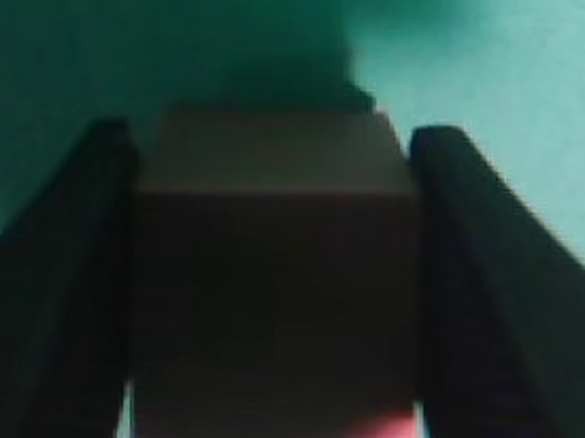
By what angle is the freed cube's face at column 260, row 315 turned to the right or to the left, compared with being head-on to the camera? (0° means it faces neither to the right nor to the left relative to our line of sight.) Right by 2°
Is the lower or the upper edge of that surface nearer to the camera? Upper
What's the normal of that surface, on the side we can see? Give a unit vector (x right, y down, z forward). (0.05, 0.38, -0.92)
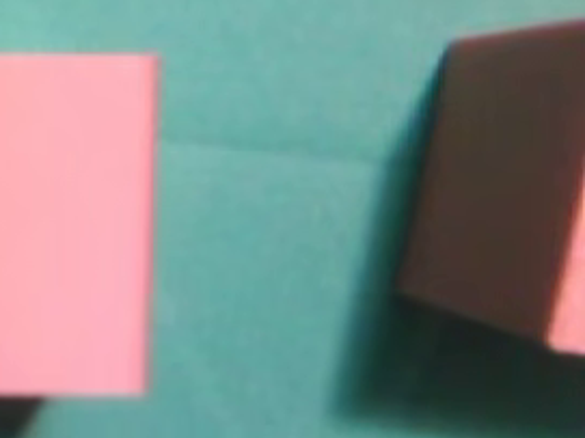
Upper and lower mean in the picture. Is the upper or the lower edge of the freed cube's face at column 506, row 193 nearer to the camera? Lower
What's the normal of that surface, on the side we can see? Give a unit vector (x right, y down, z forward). (-0.92, -0.13, -0.37)
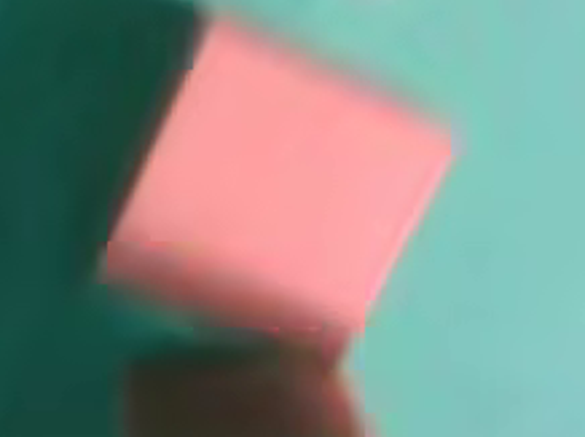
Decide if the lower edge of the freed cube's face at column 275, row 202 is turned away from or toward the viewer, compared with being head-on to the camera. Away
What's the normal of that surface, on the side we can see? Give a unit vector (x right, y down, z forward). (0.10, 0.32, -0.94)
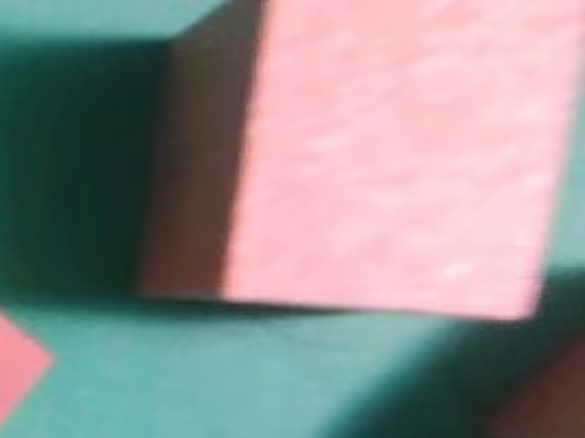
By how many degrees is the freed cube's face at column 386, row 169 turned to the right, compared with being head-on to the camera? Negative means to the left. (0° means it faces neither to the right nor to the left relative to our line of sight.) 25
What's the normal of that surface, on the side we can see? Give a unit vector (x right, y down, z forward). (0.36, 0.02, -0.93)
